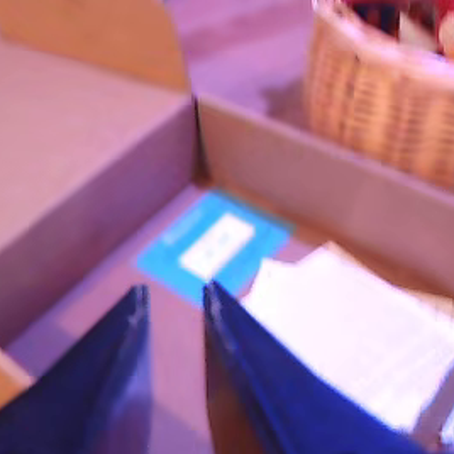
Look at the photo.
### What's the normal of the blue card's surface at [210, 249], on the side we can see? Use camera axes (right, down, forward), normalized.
[-0.03, -0.70, -0.72]

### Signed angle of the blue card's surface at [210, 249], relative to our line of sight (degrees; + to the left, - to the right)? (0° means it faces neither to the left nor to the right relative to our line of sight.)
4

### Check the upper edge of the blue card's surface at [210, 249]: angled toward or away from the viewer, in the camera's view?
Away from the viewer

